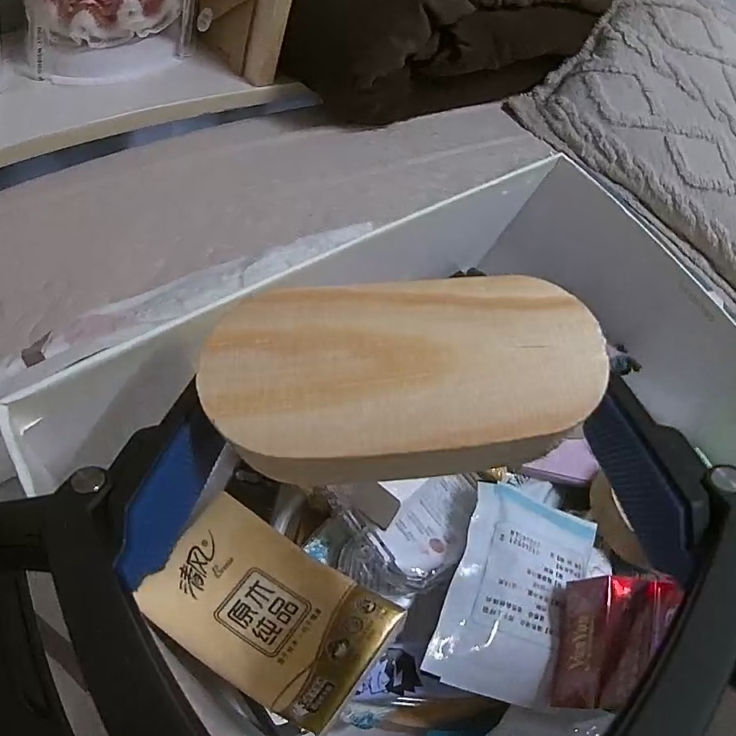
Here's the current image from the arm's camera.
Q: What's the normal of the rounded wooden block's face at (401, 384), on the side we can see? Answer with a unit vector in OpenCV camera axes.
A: [-0.06, -0.43, -0.90]
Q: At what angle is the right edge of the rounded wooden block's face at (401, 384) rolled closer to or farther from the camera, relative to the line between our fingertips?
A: Closer by 1°.
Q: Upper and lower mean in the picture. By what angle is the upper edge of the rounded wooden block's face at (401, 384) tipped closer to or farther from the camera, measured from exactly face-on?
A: Farther by 23°.
